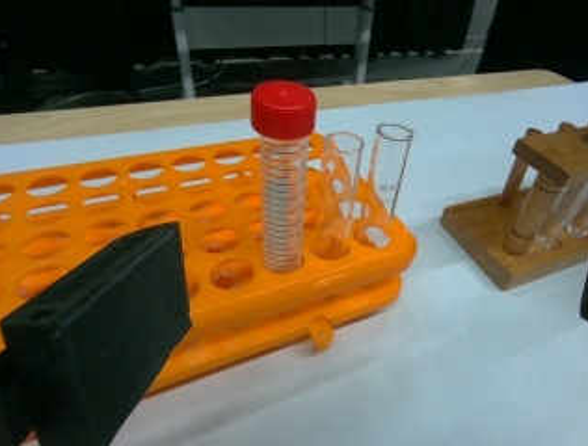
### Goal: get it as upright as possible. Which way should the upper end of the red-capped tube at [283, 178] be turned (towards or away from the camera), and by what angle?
turn it away from the camera by 2°

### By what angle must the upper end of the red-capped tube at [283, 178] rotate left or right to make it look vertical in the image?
0°

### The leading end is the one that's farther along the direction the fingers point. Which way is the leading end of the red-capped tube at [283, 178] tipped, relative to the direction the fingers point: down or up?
down

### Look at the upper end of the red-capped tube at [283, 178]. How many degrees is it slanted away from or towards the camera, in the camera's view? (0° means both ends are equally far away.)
towards the camera by 39°

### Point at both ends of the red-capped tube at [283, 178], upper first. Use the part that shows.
[283, 80] and [284, 272]

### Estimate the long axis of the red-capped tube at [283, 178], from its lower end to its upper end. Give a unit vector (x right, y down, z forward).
x=0.01, y=-0.73, z=-0.69

